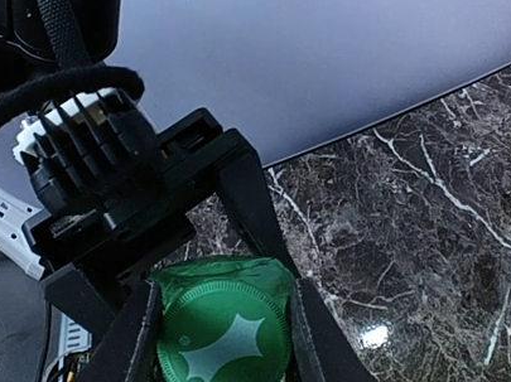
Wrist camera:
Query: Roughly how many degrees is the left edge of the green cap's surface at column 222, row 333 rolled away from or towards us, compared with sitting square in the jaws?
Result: towards us by 1°
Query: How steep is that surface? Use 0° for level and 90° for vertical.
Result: 40°
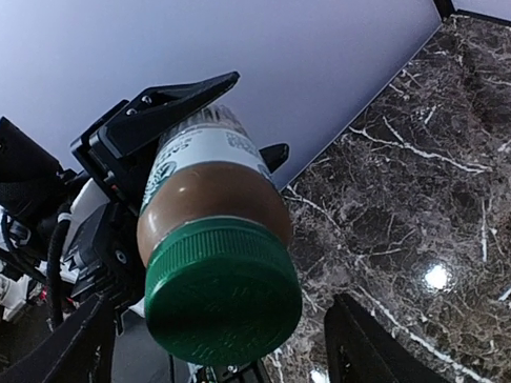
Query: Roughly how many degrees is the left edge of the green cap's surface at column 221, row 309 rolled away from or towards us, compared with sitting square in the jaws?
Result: 0°
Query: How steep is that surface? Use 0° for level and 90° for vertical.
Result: 71°
